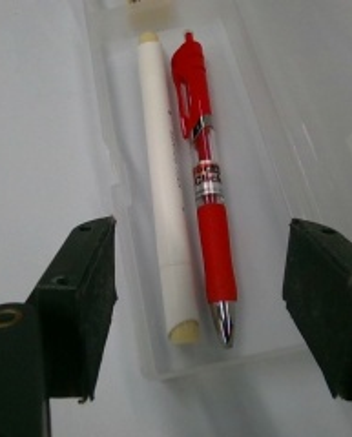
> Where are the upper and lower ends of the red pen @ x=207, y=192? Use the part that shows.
x=185, y=32 and x=228, y=347
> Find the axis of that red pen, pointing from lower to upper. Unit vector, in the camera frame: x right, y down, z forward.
x=-0.09, y=-0.92, z=0.37
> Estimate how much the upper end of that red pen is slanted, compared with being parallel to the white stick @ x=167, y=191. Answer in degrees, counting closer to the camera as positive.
-1
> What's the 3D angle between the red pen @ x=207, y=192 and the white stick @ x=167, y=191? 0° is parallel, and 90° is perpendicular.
2 degrees
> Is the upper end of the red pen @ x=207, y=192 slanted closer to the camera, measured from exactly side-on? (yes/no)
No
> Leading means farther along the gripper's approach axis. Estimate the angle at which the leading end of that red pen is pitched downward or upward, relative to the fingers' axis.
51 degrees upward
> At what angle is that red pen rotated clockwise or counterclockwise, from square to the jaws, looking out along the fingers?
6 degrees counterclockwise
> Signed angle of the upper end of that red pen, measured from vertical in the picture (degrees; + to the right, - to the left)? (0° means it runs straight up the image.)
-8
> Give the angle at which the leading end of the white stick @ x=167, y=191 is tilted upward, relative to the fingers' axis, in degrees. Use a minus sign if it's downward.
52
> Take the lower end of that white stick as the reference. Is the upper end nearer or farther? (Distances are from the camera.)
Farther
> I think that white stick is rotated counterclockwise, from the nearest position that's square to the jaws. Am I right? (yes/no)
Yes
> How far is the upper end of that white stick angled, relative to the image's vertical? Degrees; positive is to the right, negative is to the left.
-7
